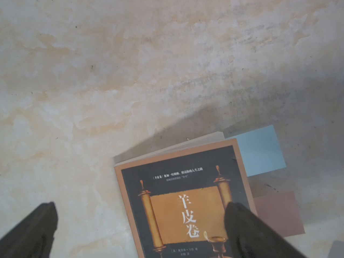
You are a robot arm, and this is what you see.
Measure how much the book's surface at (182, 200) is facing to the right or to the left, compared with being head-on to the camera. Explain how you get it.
Normal (right, down, forward): x=0.02, y=0.22, z=-0.97
Result: 3° right
